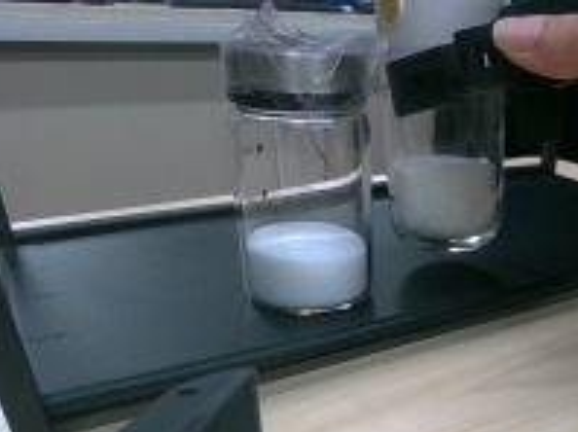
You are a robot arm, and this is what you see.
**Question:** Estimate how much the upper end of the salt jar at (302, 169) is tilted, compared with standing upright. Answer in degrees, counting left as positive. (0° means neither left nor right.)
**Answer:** -2

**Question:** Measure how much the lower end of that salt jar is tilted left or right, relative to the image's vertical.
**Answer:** 3° right

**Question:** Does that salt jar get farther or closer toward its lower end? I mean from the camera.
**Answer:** Farther

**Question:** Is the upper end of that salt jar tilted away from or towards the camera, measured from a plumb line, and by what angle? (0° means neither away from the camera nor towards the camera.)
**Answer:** 0°

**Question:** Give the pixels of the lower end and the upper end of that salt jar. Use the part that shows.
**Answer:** (309, 313) and (294, 9)

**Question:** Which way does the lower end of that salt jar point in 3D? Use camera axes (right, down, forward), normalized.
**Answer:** [0.04, 0.96, 0.28]

